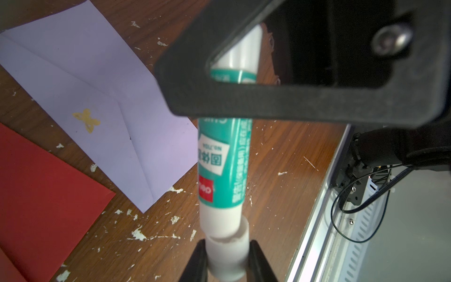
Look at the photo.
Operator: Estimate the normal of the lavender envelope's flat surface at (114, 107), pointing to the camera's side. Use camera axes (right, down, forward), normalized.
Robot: x=0.35, y=-0.22, z=-0.91
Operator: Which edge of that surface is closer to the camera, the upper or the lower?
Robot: The lower edge.
